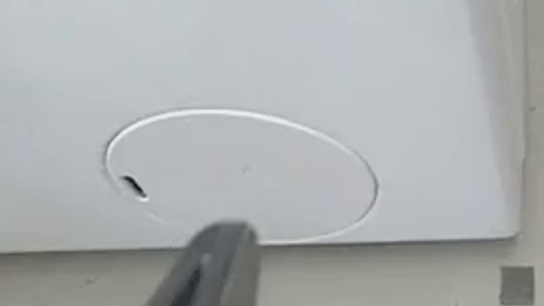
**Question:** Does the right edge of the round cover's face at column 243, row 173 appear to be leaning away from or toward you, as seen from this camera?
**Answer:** Toward

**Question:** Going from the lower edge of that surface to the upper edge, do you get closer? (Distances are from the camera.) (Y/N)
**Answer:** Y

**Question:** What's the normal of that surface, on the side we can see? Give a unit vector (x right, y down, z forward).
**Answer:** (-0.12, 0.85, -0.51)

